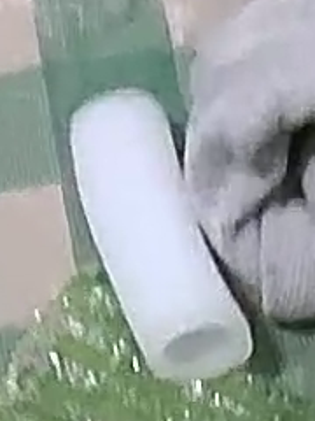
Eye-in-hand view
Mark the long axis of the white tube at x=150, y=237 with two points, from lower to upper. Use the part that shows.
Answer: x=200, y=382 and x=98, y=95
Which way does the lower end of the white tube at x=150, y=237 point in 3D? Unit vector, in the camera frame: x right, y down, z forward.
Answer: x=0.25, y=0.70, z=-0.66
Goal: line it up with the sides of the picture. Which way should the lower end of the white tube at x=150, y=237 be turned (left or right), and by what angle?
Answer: turn it 20 degrees left
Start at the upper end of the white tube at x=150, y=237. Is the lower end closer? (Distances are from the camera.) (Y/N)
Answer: Y
